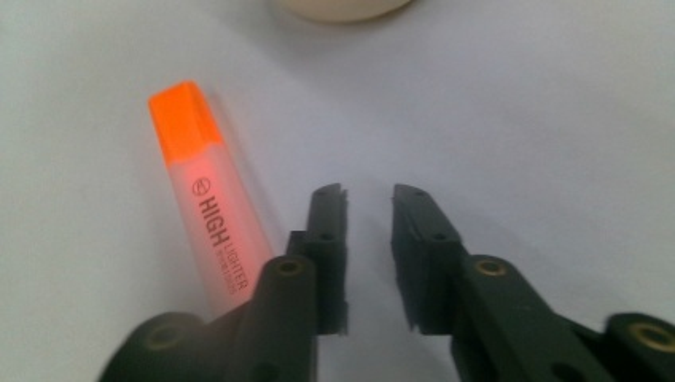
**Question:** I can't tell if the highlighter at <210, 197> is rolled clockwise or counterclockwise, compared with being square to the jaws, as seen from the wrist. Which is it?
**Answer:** CCW

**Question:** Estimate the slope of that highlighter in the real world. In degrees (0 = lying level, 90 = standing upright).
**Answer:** 0 deg

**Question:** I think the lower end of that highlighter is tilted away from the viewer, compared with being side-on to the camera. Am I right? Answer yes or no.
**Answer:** no

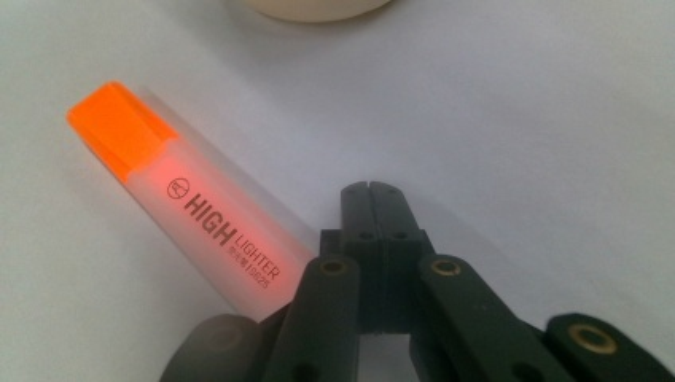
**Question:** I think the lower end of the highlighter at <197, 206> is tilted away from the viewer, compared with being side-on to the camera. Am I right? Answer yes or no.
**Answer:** no

